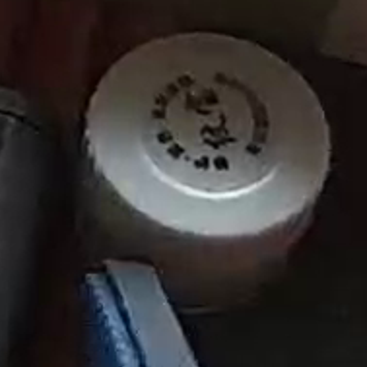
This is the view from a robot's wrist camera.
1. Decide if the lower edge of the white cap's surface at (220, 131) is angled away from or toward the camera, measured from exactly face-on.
toward
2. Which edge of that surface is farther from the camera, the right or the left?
right
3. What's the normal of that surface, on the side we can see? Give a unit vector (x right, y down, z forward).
x=0.15, y=-0.53, z=-0.83
